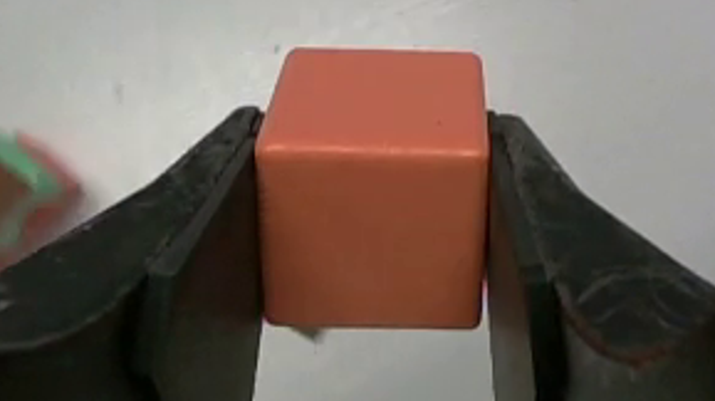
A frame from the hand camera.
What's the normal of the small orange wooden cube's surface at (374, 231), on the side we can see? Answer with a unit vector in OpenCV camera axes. (-0.07, 0.52, -0.85)
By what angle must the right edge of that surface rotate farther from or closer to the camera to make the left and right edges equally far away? turn it farther from the camera by 4 deg
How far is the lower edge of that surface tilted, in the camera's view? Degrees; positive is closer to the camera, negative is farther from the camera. -33
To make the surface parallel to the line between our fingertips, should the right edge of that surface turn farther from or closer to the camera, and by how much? turn it farther from the camera by 1 deg
